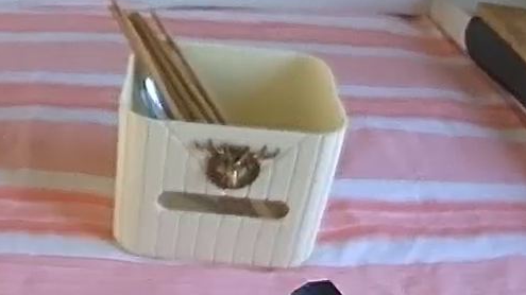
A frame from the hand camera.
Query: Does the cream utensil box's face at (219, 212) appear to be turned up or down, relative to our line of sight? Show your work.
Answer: Normal (right, down, forward): [0.07, 0.56, -0.83]
Result: down
